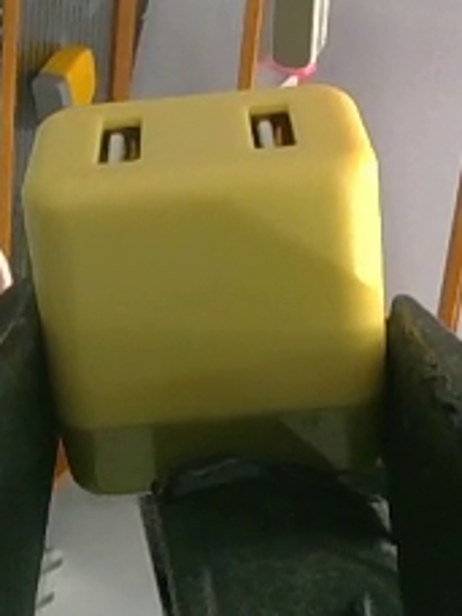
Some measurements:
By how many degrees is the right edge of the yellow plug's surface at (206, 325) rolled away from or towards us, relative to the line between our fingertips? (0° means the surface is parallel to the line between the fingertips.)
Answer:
away by 2°
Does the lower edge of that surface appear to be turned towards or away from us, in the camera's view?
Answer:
away
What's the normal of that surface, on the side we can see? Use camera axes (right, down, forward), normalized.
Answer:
(0.03, 0.51, -0.86)
